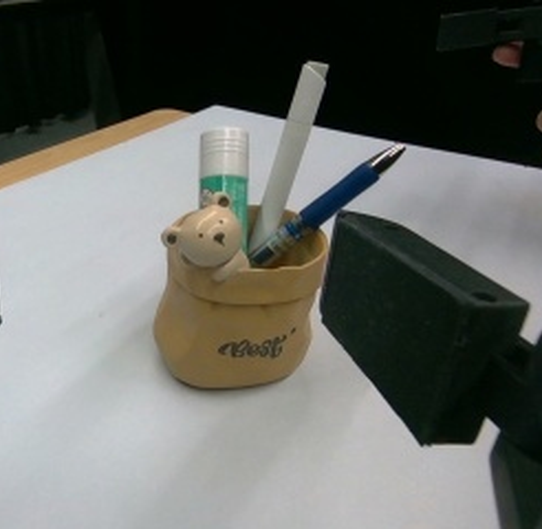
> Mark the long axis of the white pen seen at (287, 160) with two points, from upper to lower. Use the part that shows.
(318, 63) and (259, 248)
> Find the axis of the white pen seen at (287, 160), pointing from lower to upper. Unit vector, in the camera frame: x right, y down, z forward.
[0.29, -0.90, -0.32]
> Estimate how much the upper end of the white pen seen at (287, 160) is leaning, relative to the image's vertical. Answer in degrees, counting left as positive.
-18
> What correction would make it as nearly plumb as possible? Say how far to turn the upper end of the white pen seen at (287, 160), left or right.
turn it 9 degrees left
